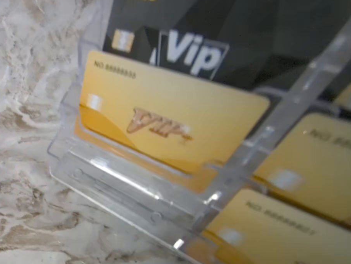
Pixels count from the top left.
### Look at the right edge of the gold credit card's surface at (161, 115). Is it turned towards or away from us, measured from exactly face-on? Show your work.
Normal (right, down, forward): [-0.30, 0.41, -0.86]
Result: towards

